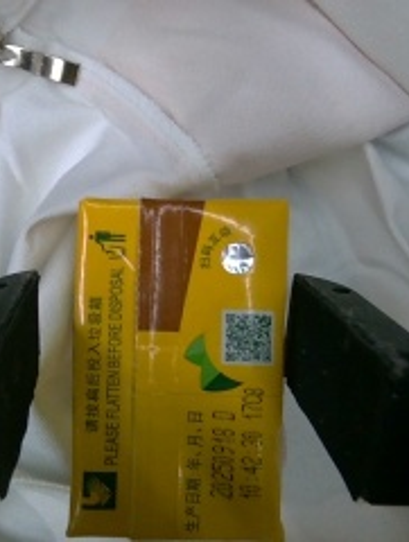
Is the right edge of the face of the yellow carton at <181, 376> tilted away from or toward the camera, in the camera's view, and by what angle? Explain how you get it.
Normal (right, down, forward): [0.16, 0.00, -0.99]
Result: Away from the camera by 7°

